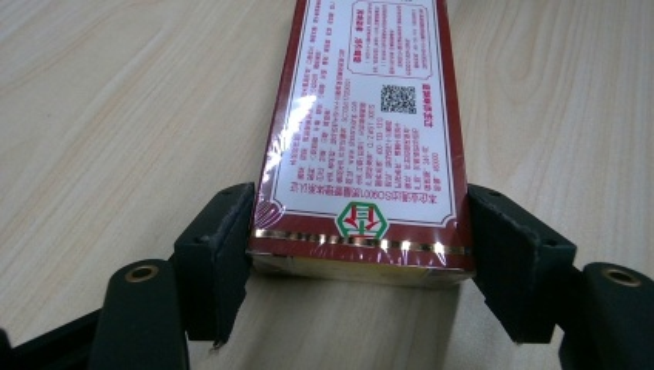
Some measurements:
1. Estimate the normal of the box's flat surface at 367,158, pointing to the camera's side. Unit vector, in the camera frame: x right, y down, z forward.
x=0.01, y=-0.41, z=-0.91
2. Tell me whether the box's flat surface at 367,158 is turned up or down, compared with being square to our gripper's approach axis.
Up.
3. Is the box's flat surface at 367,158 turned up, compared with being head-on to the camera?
Yes.
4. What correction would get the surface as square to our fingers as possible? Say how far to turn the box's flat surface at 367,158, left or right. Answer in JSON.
{"turn": "left", "degrees": 1}
